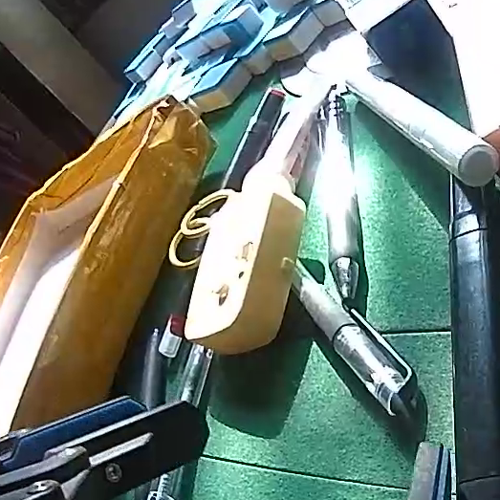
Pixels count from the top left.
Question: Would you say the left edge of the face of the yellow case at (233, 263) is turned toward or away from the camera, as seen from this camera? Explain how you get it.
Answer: Normal (right, down, forward): [-0.80, -0.41, -0.44]
Result: away from the camera

